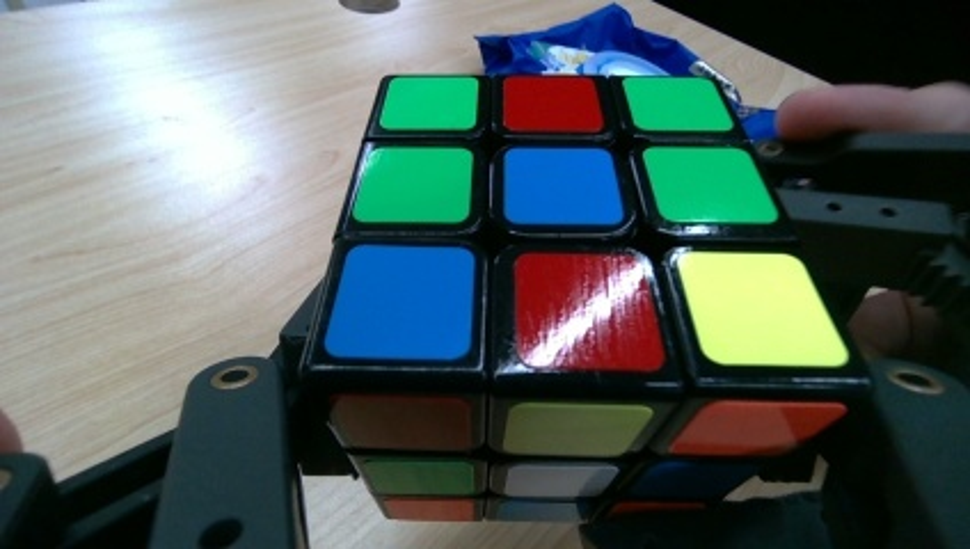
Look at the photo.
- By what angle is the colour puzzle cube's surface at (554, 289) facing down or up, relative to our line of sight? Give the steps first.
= Normal (right, down, forward): (-0.01, -0.58, -0.82)
Result: Up by 34 deg
